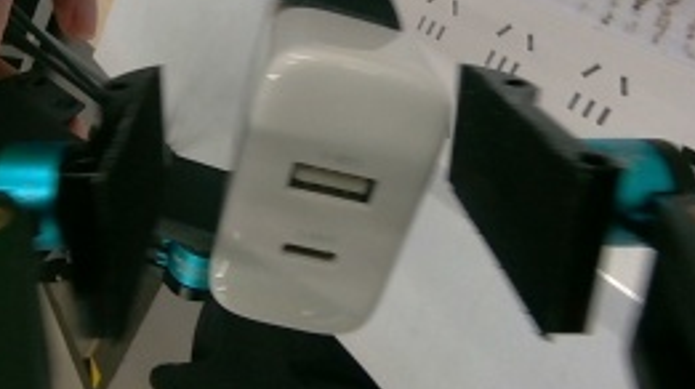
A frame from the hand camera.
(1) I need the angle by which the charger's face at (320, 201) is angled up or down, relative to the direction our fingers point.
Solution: 3° down
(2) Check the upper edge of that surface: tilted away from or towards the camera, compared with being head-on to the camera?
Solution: Towards
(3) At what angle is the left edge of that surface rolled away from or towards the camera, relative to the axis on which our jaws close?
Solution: 7° away
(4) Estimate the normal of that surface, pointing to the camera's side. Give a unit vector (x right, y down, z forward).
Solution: x=0.03, y=0.53, z=-0.85
